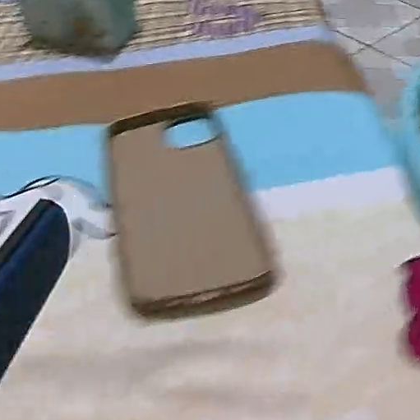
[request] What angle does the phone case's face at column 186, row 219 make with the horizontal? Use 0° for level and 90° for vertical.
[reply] 2°
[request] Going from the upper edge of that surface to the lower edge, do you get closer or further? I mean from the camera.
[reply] closer
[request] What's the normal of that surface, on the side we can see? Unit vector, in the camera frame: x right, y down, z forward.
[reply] (-0.11, -0.69, -0.71)
